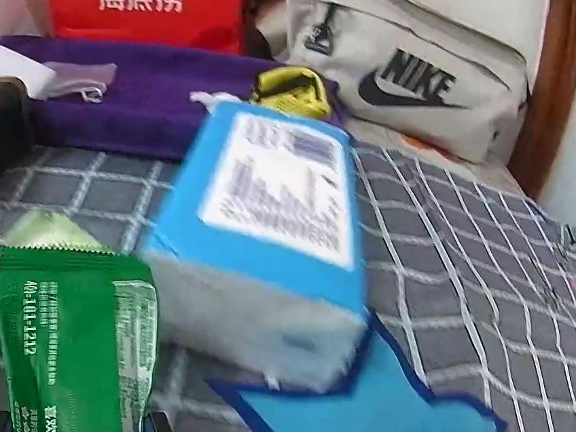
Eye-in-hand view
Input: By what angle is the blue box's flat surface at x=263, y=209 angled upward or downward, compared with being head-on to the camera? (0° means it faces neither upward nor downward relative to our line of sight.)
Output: 53° upward
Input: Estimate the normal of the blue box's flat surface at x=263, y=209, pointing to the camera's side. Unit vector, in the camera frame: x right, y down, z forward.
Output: x=0.25, y=-0.77, z=-0.59
